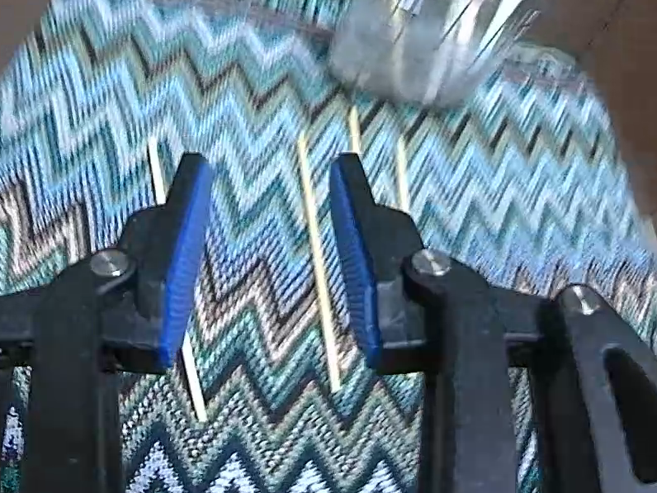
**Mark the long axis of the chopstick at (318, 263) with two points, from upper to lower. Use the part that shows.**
(298, 132) and (337, 392)

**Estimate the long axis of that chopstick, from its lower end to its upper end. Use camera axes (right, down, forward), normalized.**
(-0.15, -0.93, 0.34)

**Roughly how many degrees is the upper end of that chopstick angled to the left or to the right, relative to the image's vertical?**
8° left

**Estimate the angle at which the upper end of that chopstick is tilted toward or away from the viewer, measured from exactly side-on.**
19° away

